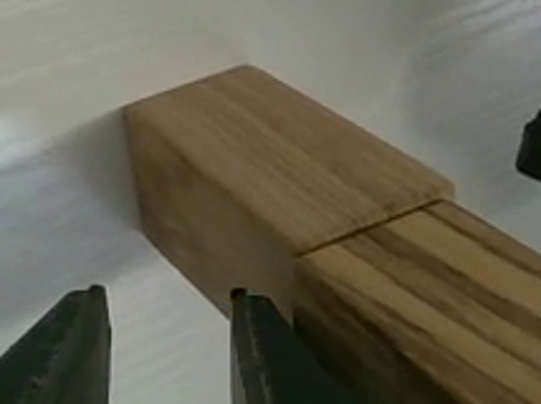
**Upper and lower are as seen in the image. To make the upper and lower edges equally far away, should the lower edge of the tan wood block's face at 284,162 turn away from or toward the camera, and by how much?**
turn it 60° away from the camera

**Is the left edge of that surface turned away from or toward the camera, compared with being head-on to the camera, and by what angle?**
6° away

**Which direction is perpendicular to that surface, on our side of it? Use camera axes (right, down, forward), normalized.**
[-0.06, -0.85, -0.53]

